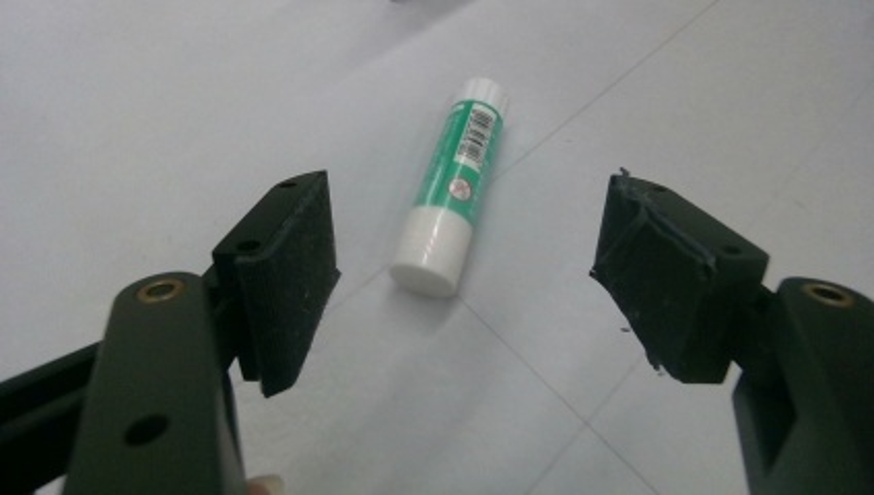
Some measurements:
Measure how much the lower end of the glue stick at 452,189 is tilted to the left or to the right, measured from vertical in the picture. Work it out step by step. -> Ends: lower 420,293; upper 486,79
Result: 17° left
